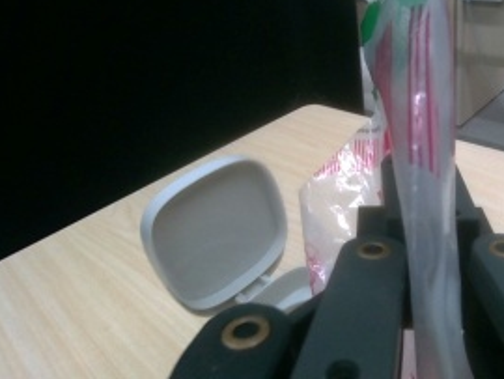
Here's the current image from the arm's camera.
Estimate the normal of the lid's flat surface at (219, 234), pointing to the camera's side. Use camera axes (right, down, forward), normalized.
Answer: (0.63, 0.25, -0.73)
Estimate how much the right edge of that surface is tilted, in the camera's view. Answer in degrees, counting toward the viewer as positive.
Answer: -38
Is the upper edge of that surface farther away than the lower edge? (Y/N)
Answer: N
